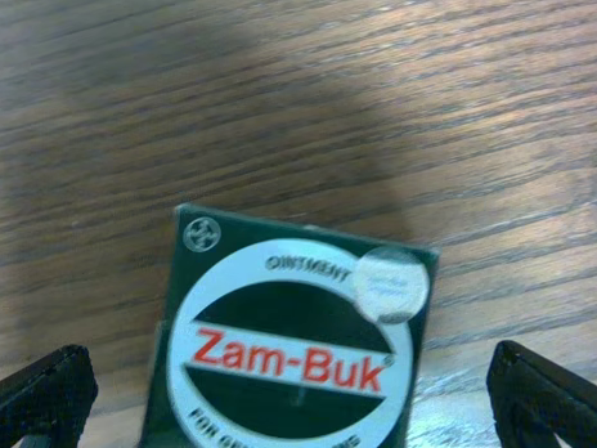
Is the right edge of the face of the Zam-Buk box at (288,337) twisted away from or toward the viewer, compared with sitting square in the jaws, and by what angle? 1 degree away from the viewer.
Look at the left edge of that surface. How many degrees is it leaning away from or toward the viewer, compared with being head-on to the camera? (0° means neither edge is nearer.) 2 degrees toward the viewer.
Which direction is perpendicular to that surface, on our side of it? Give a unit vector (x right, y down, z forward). [0.06, -0.04, -1.00]
